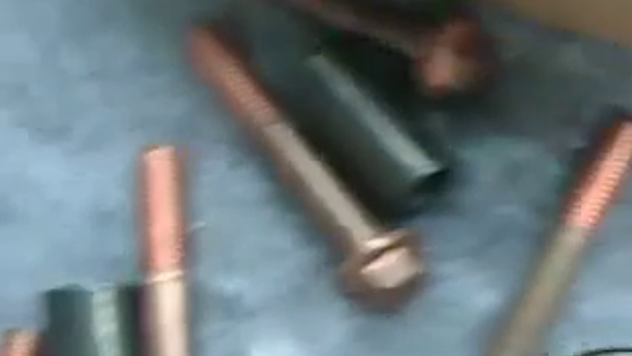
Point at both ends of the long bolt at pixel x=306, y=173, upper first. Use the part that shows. x=191, y=30 and x=407, y=300
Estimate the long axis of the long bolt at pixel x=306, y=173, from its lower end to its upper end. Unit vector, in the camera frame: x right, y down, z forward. (-0.52, -0.69, 0.51)
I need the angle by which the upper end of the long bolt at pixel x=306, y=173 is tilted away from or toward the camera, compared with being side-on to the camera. 32 deg away from the camera.
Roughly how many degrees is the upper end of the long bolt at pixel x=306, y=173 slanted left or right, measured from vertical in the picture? 39 deg left.
